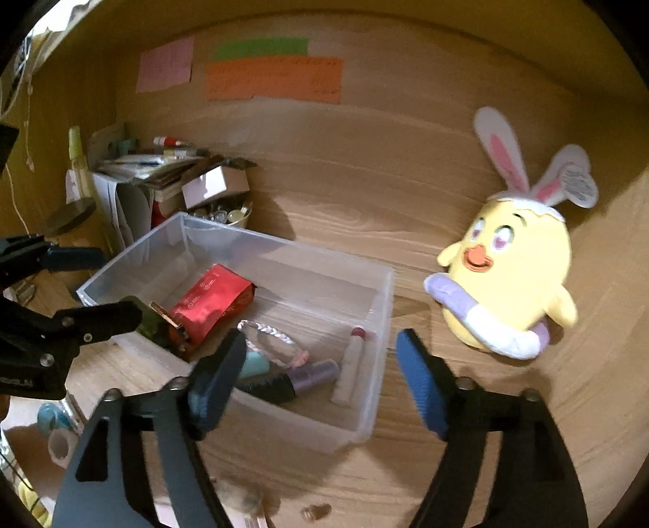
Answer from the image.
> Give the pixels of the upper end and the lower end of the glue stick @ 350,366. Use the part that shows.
359,327 and 339,405
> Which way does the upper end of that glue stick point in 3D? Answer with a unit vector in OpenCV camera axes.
(0.26, -0.59, 0.77)
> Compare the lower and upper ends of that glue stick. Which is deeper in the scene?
the upper end
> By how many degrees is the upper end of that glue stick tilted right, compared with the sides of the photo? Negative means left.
14
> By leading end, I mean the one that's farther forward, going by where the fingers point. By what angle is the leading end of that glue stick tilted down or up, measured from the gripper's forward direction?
24 degrees up
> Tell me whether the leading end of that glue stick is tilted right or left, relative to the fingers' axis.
right
